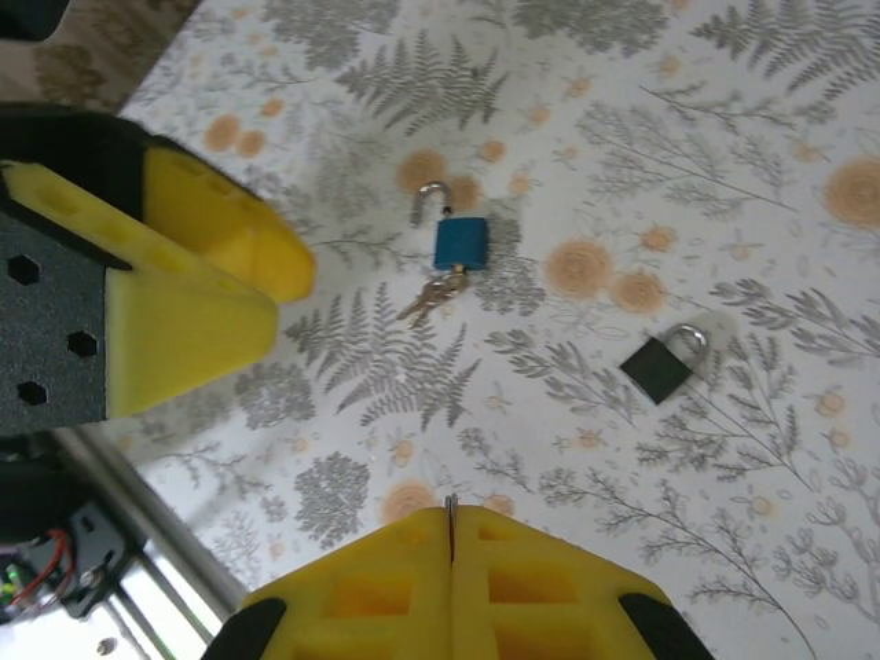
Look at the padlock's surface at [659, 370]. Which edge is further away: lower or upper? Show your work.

Normal (right, down, forward): (-0.32, -0.28, -0.90)
Result: The upper edge

